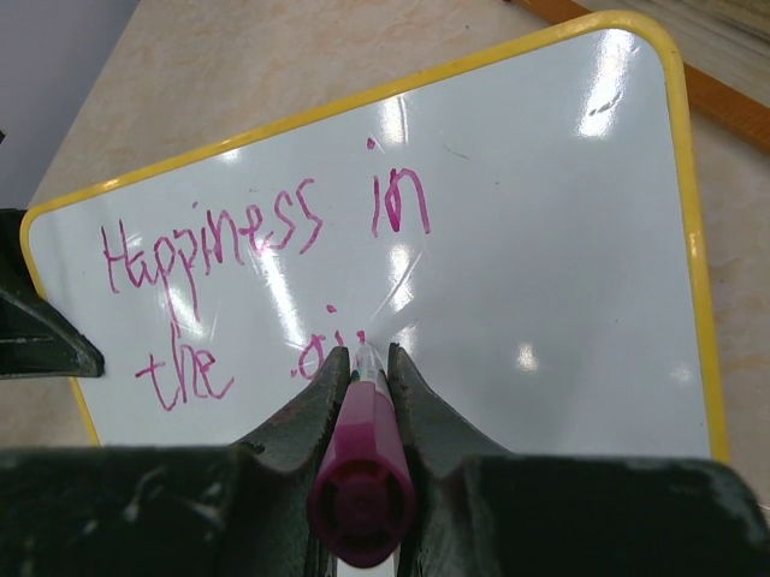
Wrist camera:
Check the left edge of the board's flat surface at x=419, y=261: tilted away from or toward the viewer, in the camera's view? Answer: away
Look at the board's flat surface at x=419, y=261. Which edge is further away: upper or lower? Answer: lower
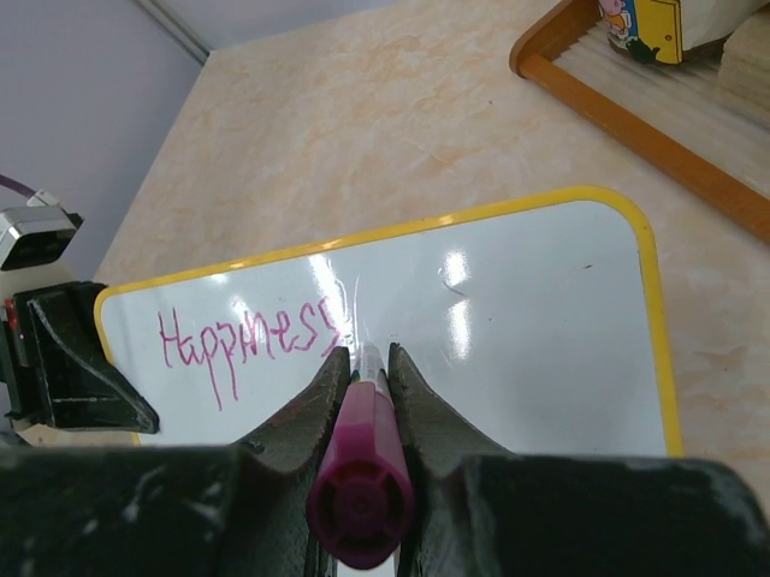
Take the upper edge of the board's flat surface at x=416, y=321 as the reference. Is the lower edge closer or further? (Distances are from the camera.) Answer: further
